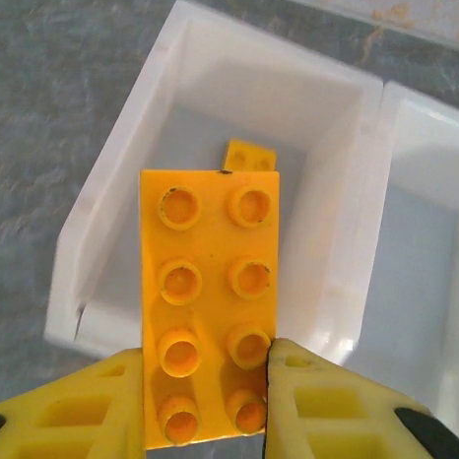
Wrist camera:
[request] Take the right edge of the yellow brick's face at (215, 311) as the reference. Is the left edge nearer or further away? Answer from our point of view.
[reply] nearer
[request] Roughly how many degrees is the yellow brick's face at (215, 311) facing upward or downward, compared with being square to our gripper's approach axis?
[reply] 25 deg upward
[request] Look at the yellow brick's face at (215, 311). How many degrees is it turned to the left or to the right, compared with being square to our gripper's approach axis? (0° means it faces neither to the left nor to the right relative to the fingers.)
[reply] 12 deg to the right
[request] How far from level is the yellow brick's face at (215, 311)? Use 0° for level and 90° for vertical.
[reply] 18 deg
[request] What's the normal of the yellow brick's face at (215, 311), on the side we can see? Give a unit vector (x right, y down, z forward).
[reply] [0.22, 0.03, -0.97]
